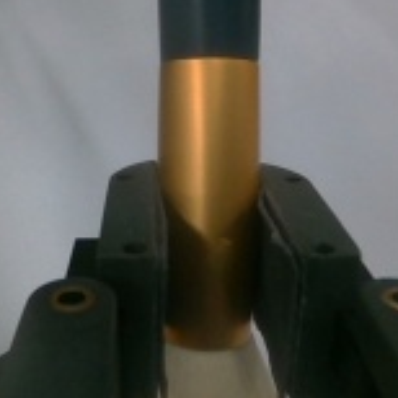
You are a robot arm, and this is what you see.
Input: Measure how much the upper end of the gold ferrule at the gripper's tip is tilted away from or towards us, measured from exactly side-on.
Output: 12° towards.
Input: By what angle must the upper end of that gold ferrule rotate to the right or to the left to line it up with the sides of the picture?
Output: Turn it 2° right.
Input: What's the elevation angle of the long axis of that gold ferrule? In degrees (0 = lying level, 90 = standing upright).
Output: 43°.
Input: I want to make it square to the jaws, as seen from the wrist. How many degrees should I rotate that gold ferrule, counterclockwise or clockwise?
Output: Turn it 3° CW.
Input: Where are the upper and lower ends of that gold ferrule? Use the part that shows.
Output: (x=205, y=58) and (x=213, y=348)
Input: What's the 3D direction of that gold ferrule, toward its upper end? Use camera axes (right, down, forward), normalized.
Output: [-0.03, -0.98, -0.18]
